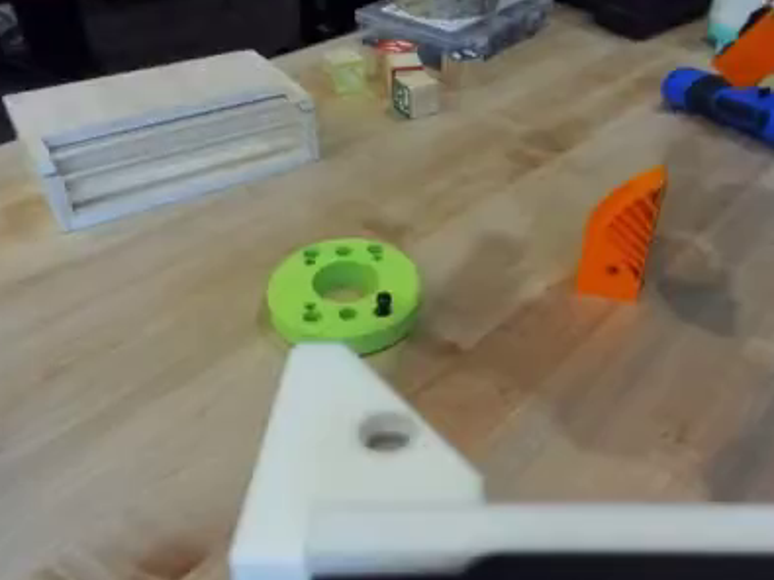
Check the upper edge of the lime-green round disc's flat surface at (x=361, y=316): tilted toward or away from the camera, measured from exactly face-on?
Away from the camera.
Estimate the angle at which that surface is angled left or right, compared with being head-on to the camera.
Left by 4°.
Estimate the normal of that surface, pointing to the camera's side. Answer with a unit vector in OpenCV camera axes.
x=-0.02, y=-0.75, z=-0.66
